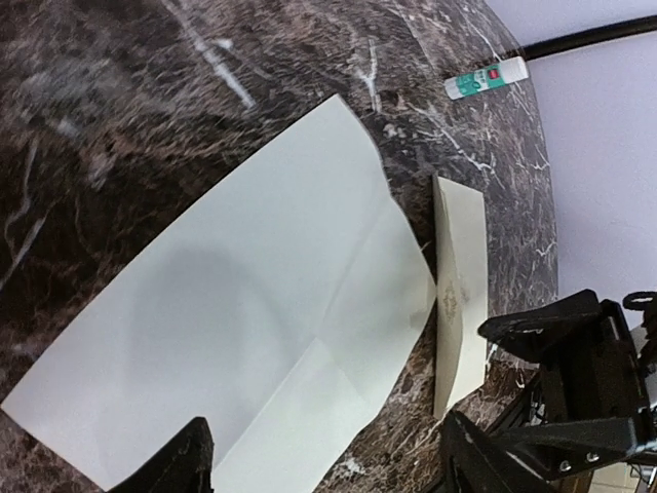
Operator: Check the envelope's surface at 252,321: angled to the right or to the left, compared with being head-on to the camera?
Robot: Right
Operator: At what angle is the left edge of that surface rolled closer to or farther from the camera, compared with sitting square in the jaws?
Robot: Closer by 41 degrees
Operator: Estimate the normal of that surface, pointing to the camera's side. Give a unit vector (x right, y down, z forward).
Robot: x=0.67, y=-0.05, z=-0.74
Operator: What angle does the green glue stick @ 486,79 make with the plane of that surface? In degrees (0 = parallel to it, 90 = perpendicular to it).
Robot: 88 degrees
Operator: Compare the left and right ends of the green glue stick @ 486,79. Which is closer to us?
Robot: Right
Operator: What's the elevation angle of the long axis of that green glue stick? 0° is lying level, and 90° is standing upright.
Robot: 88 degrees
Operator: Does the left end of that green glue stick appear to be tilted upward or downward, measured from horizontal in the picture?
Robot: Down
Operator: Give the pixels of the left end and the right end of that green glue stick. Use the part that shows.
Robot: 446,91 and 527,67
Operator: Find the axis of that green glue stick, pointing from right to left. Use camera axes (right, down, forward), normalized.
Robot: x=-0.68, y=0.07, z=0.73
